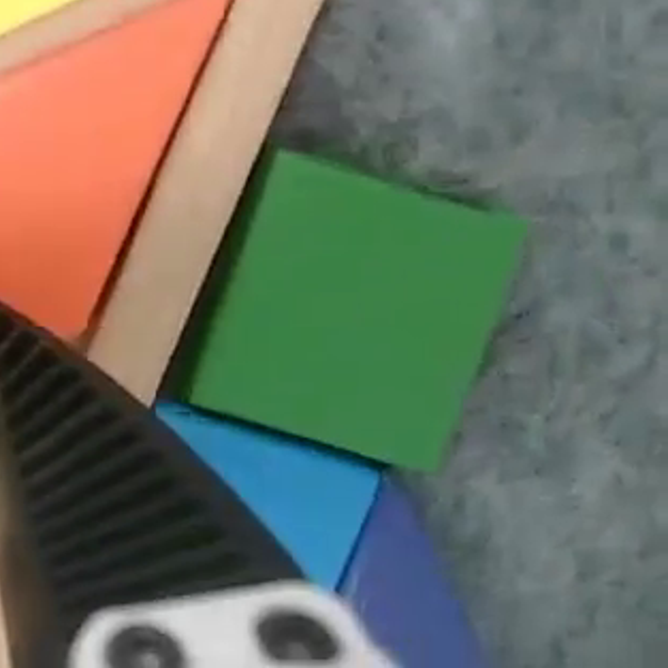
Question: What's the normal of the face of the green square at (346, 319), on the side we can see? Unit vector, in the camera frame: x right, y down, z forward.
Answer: x=0.33, y=0.35, z=-0.88

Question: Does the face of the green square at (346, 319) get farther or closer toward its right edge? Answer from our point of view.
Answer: Farther

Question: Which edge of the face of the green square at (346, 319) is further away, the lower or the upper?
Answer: The lower edge

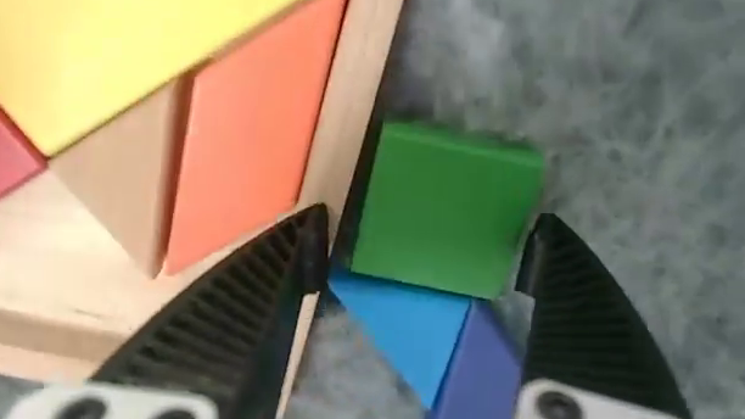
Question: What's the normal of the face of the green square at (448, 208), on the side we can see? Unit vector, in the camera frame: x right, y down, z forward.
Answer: x=0.01, y=0.48, z=-0.88

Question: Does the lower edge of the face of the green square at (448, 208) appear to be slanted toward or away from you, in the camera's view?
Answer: Away

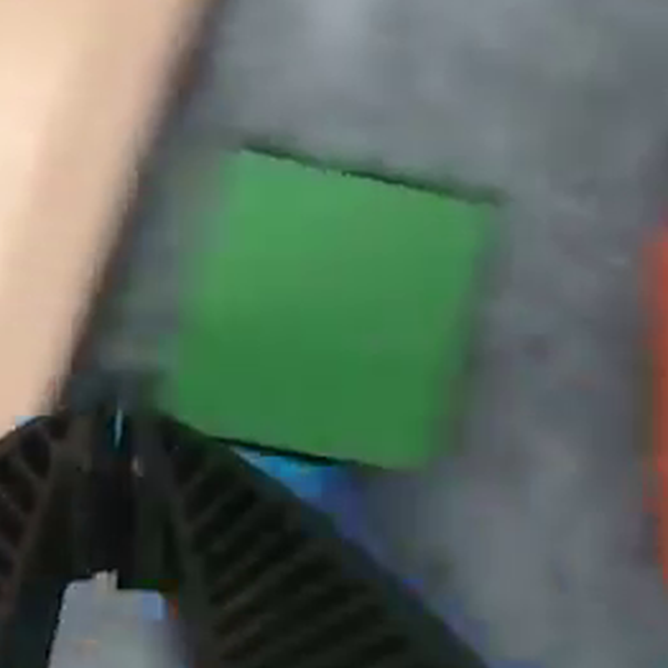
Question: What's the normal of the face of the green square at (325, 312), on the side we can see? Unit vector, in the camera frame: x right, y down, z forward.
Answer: x=0.23, y=0.18, z=-0.96

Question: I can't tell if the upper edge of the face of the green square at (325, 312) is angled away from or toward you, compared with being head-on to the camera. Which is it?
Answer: Toward

